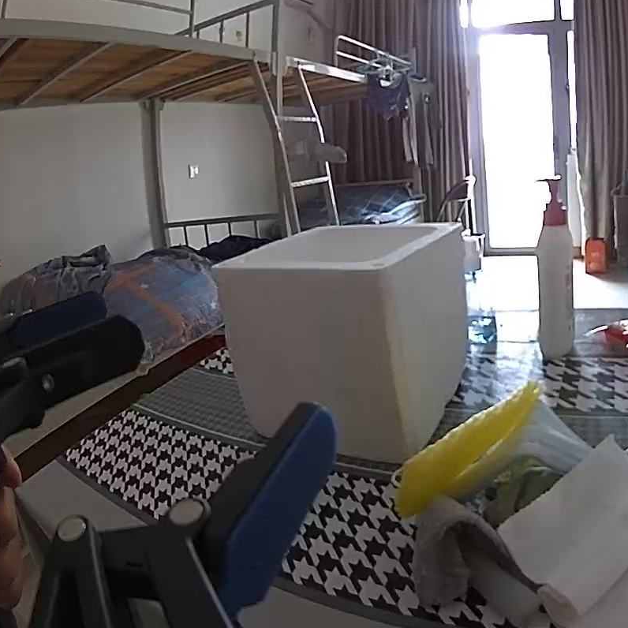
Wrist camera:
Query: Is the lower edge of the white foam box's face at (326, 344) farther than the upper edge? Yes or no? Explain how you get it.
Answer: Normal (right, down, forward): (-0.55, 0.34, -0.76)
Result: yes
